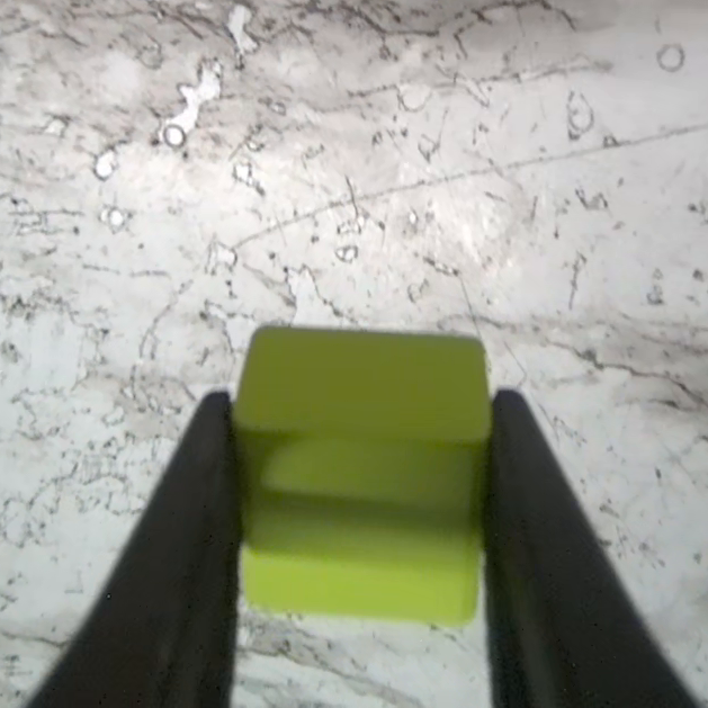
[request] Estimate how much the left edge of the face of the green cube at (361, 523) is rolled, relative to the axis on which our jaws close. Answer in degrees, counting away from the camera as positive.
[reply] 5
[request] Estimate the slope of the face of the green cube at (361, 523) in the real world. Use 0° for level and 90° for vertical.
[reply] 2 degrees.
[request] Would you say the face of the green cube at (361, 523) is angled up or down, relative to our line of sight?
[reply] Down.
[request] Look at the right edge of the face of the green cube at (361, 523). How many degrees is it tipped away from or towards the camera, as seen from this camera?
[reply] Towards by 7 degrees.
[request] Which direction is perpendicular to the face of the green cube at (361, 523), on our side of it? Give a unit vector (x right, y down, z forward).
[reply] [-0.10, 0.62, -0.78]
